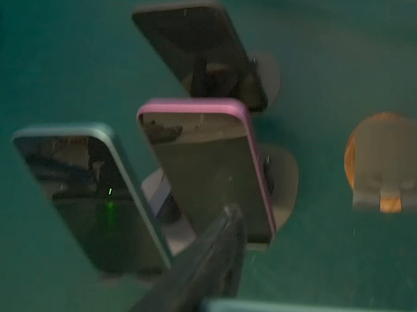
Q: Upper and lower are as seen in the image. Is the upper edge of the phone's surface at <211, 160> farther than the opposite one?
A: no
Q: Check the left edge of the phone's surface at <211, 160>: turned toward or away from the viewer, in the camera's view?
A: away
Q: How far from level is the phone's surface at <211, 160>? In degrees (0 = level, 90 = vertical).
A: 60 degrees
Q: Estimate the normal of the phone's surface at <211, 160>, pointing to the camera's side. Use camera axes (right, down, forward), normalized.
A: (-0.35, 0.73, -0.58)
